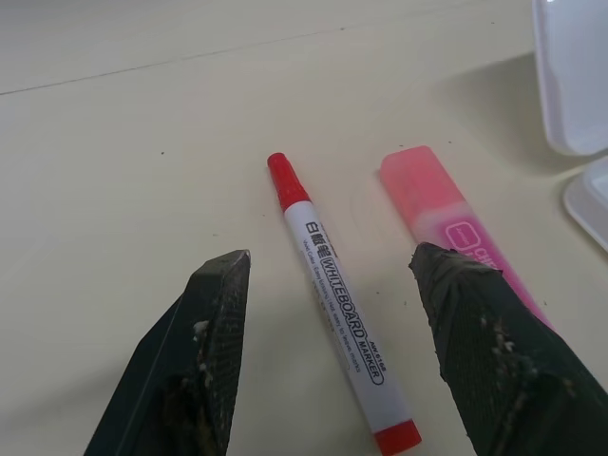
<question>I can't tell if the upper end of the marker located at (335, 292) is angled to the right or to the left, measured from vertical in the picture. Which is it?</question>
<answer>To the left.</answer>
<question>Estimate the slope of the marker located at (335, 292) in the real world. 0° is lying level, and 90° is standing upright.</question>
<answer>3°.</answer>
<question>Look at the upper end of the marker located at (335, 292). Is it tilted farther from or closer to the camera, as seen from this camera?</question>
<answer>Farther from the camera.</answer>
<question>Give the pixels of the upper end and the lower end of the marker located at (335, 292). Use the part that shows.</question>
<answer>(276, 153) and (403, 451)</answer>
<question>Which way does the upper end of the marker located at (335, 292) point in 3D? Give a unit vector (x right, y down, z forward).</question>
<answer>[-0.33, -0.78, 0.54]</answer>
